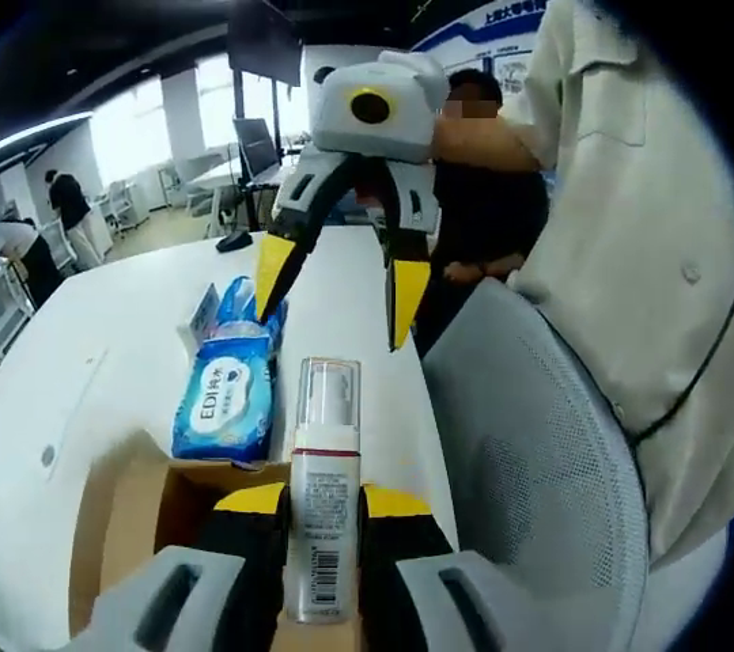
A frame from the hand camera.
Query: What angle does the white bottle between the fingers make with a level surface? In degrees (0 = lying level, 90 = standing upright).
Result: 18 deg
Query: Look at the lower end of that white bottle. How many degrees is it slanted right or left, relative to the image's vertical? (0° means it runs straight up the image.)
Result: 3 deg left
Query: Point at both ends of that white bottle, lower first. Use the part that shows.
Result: <317, 624> and <332, 358>
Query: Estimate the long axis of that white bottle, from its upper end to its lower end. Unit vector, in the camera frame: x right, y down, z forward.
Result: (0.02, 0.86, -0.52)
